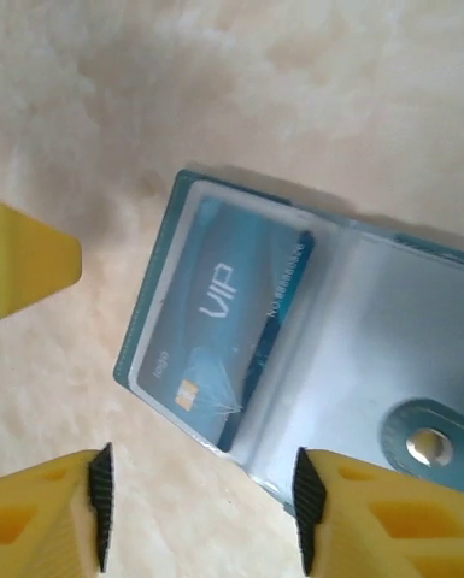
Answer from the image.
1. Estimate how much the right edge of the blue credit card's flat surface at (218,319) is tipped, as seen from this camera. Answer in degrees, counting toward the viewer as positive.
35
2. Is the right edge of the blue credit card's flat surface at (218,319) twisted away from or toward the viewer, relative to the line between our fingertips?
toward
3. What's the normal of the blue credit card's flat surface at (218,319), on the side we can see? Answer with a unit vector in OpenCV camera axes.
x=-0.55, y=-0.06, z=-0.83
